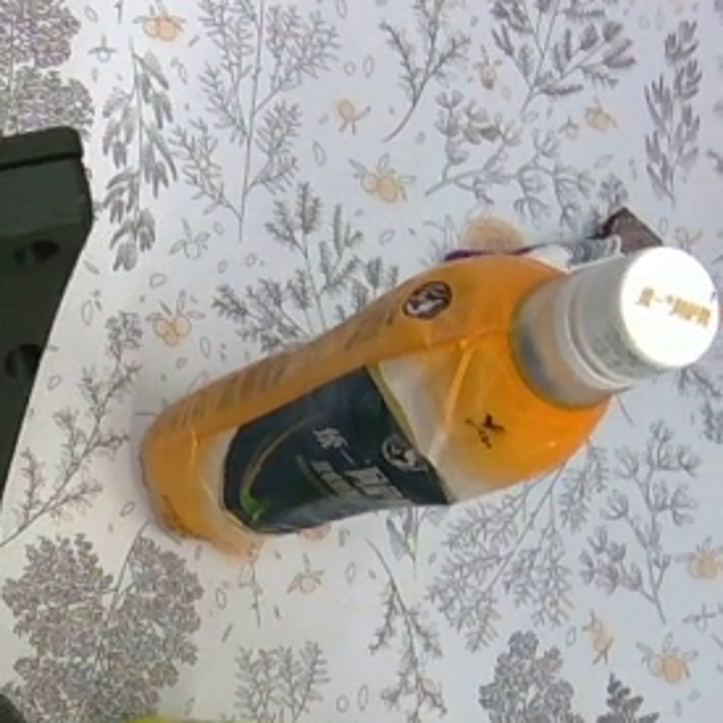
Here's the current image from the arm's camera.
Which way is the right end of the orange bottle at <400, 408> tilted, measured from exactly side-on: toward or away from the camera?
Toward the camera.
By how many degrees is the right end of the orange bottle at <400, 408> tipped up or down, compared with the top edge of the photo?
Up by 22 degrees.
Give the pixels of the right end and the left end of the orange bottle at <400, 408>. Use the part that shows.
<712, 281> and <154, 508>
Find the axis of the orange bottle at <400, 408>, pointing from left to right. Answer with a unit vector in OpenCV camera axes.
[0.62, -0.31, -0.72]
